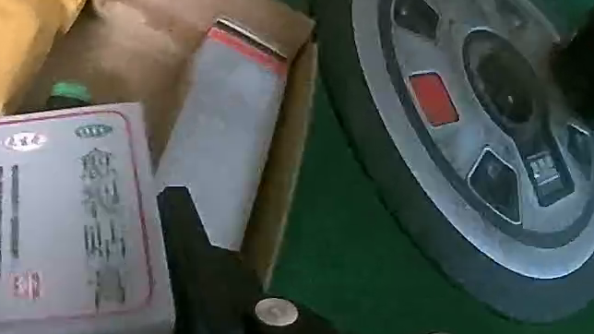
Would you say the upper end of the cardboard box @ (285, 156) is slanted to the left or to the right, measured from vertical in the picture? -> right
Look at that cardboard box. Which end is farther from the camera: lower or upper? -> upper
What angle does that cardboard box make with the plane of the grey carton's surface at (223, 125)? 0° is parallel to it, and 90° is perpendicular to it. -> 5°
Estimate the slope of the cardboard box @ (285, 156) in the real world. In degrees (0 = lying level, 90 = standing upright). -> 2°
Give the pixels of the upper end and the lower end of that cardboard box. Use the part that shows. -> (310, 34) and (252, 276)
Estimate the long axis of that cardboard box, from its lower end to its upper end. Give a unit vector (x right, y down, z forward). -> x=0.18, y=-0.84, z=0.51
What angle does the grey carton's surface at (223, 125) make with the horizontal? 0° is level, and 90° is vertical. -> 6°
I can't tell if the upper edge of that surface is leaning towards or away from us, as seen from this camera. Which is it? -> away
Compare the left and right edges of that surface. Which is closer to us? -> left
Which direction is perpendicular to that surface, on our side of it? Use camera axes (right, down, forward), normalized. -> x=0.40, y=-0.48, z=-0.78
